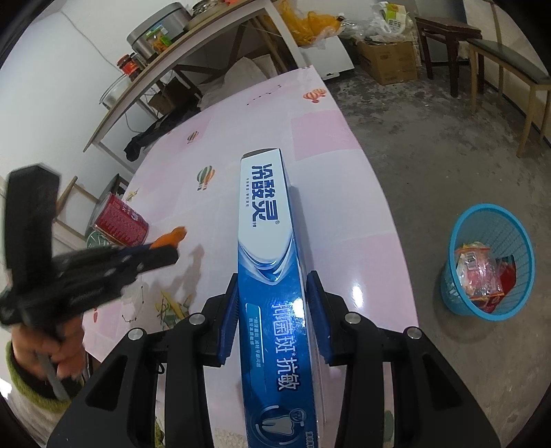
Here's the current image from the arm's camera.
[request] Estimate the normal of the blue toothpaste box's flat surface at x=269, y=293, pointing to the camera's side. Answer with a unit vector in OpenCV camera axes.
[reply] x=-0.23, y=-0.56, z=-0.80
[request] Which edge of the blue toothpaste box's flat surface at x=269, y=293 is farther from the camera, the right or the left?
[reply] The left edge.
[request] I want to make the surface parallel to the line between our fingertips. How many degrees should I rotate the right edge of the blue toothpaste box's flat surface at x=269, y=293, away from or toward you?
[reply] Turn it 14 degrees away from me.
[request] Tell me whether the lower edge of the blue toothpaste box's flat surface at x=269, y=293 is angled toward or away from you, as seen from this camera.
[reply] Toward me.
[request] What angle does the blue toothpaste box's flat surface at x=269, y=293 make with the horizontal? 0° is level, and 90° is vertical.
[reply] 13 degrees.
